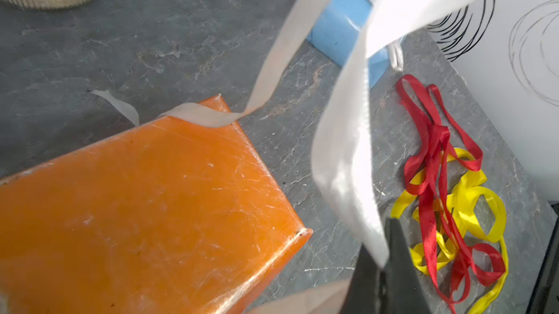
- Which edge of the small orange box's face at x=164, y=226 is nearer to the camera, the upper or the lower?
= the lower edge
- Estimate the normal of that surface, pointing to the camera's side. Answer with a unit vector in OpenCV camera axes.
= (0.15, -0.35, -0.92)
